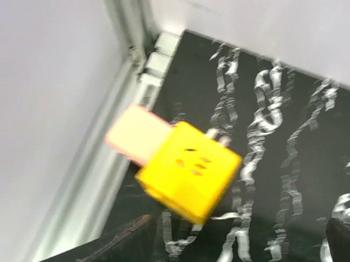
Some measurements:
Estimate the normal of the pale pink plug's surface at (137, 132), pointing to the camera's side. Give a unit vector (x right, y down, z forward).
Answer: x=-0.04, y=-0.40, z=-0.91
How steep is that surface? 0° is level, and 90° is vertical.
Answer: 1°
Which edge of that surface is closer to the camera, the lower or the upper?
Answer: lower
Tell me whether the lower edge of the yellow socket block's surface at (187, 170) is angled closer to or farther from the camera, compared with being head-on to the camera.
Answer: closer
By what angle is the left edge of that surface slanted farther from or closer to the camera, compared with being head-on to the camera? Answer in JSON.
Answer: {"direction": "farther", "degrees": 1}
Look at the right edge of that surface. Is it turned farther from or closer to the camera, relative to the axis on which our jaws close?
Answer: farther
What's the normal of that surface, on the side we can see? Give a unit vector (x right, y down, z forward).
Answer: x=-0.05, y=-0.40, z=-0.92
